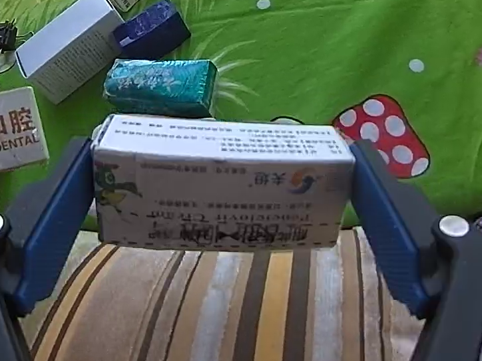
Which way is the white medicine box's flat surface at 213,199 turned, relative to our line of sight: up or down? Down
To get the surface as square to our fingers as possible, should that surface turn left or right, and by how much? Turn it left by 3°
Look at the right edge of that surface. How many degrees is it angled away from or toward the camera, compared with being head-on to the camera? Away from the camera by 2°
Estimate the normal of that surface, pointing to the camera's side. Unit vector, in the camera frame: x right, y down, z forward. [0.09, 0.50, -0.86]
